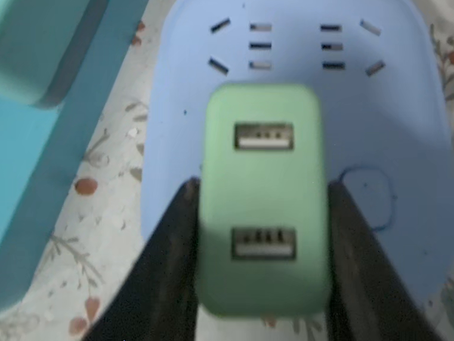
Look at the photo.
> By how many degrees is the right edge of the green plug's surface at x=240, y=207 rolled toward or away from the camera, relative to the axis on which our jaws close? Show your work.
Normal (right, down, forward): x=-0.08, y=0.00, z=-1.00
Line between the fingertips: x=1.00, y=0.01, z=-0.07
Result: 0°.
